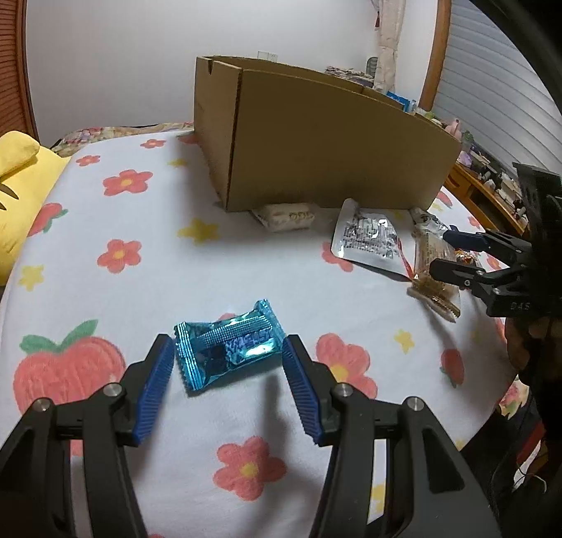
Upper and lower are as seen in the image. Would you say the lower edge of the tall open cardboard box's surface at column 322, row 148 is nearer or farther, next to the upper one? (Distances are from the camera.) farther
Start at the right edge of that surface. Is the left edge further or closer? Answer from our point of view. closer
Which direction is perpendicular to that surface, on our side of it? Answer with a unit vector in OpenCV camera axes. [0.33, 0.79, -0.52]
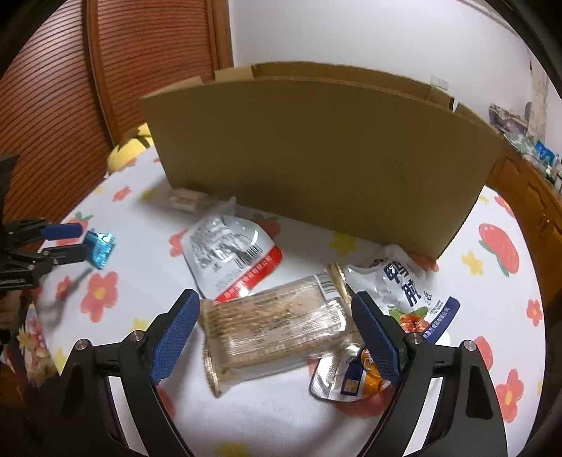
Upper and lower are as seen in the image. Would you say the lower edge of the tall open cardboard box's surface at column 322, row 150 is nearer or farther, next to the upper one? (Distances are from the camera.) farther
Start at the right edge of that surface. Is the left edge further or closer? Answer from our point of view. further
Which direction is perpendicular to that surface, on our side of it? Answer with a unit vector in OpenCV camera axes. [-0.40, 0.71, -0.58]
